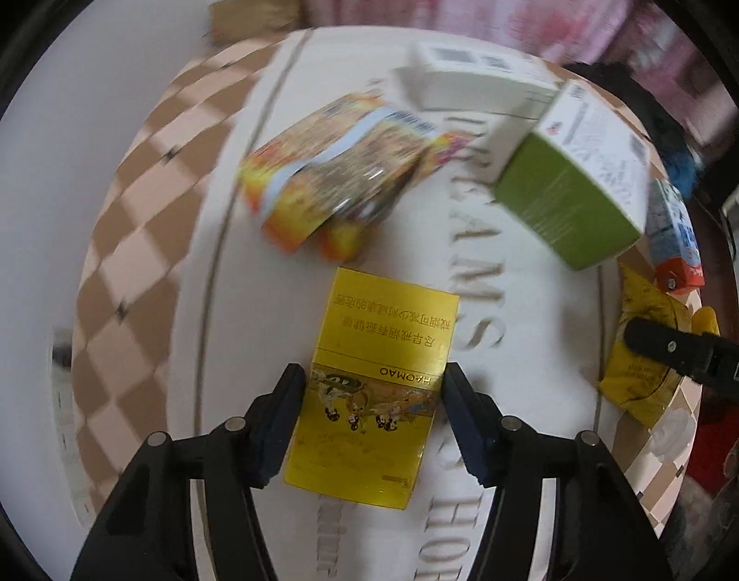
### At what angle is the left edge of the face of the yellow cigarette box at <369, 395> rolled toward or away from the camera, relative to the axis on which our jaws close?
Away by 2°.

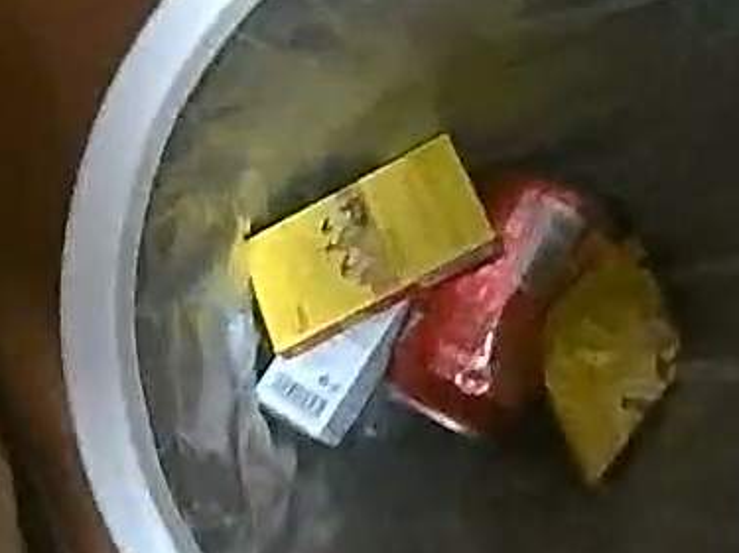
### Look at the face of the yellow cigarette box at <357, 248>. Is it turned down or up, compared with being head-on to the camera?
Up.

